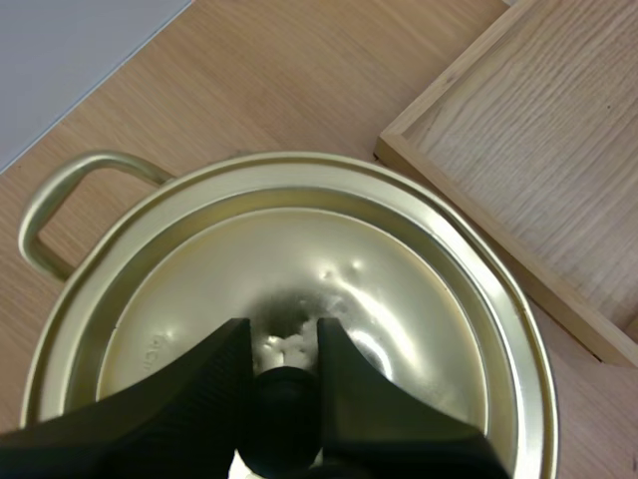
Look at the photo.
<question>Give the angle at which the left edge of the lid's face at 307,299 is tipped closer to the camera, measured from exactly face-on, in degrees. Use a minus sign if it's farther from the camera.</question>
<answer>-4</answer>
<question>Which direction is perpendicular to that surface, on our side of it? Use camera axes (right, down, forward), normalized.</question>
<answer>[-0.04, -0.15, -0.99]</answer>
